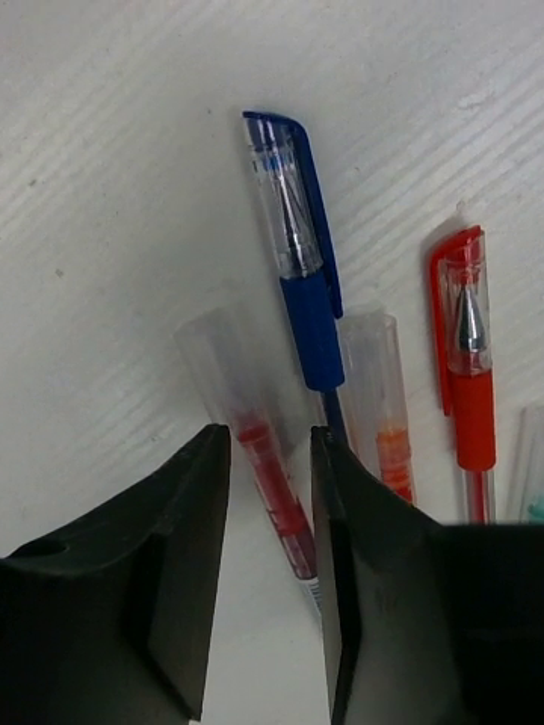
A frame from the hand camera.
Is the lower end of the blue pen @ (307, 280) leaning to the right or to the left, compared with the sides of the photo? right
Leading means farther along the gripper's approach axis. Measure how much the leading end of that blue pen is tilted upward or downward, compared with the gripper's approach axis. 62 degrees up
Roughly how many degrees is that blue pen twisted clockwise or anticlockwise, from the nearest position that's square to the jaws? 11 degrees anticlockwise
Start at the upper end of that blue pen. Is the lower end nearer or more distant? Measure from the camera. more distant
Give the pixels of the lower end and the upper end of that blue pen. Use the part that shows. (336, 443) and (275, 105)
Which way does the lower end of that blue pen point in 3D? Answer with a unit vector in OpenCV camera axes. [0.19, 0.91, 0.36]
